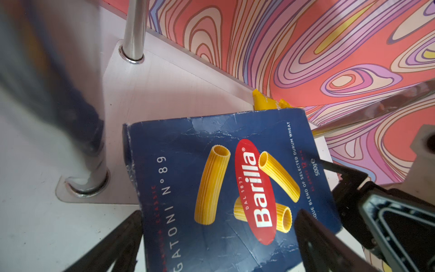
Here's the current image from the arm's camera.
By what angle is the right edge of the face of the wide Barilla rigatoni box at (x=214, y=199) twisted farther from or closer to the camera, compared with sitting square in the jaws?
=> Farther by 25°
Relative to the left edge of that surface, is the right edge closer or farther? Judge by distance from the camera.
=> Farther
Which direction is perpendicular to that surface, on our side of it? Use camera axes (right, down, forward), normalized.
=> [0.42, -0.33, -0.85]
